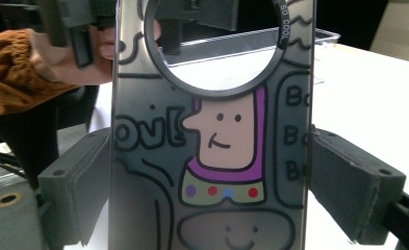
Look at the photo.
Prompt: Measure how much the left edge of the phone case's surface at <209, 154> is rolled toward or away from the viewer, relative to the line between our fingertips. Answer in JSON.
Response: {"direction": "away", "degrees": 3}

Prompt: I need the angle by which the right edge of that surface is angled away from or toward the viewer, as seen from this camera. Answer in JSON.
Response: {"direction": "away", "degrees": 3}

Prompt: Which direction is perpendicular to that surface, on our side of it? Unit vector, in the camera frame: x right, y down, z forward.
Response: x=0.03, y=0.03, z=-1.00

